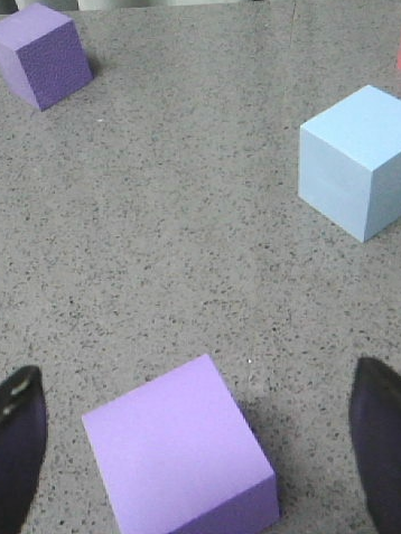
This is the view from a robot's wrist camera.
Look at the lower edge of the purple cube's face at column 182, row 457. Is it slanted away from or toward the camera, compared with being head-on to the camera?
toward
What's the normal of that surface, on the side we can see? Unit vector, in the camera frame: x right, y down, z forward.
(-0.13, -0.61, -0.78)
